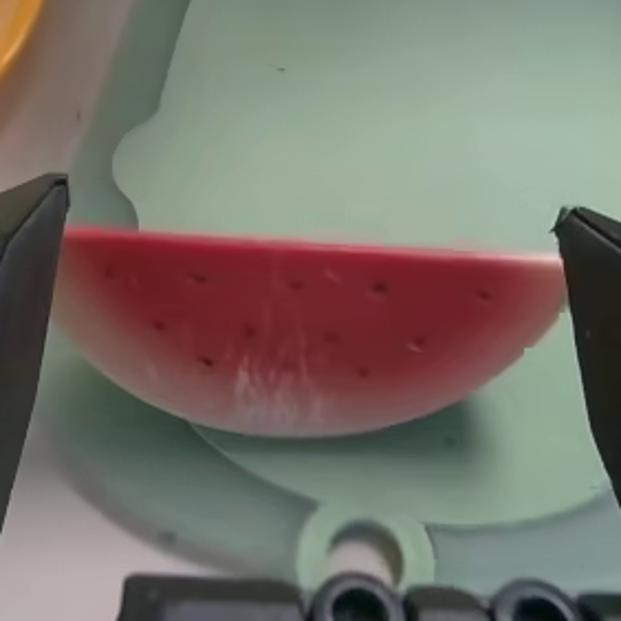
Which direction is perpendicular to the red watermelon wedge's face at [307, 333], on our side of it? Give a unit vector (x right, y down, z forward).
(-0.01, 0.68, -0.73)
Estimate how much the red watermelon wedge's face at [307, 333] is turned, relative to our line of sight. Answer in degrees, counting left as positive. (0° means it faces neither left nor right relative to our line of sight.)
1
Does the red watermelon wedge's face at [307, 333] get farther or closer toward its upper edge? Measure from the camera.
Closer.
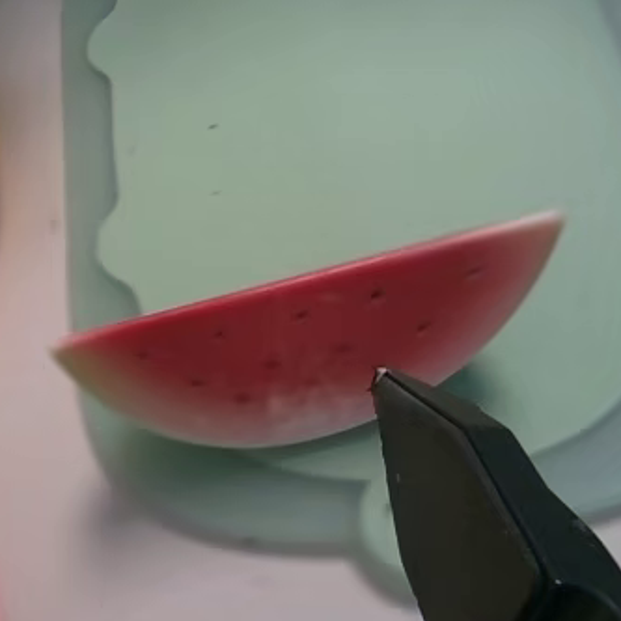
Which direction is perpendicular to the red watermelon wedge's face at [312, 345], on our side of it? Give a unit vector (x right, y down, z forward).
(0.24, 0.65, -0.73)
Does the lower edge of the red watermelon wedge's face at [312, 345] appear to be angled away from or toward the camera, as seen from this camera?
Away from the camera.
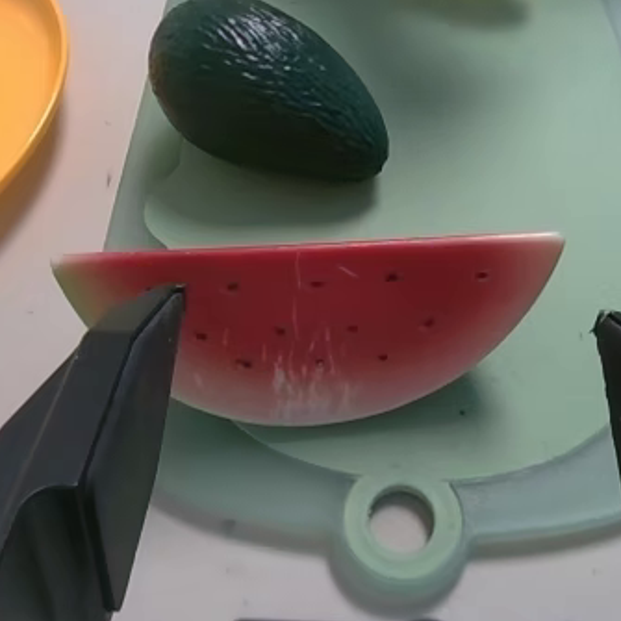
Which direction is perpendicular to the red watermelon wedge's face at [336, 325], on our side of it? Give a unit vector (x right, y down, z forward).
(0.05, 0.60, -0.80)
